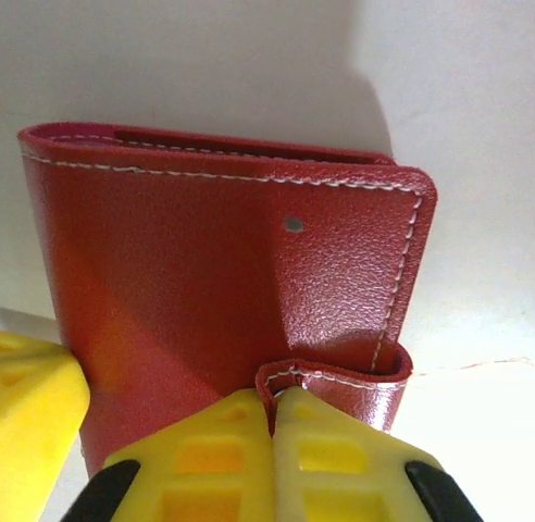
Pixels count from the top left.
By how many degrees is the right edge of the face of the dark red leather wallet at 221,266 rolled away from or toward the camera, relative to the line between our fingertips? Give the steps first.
Normal (right, down, forward): [-0.04, 0.45, -0.89]
Line between the fingertips: [1.00, 0.01, -0.01]
Result: Toward by 2 degrees.
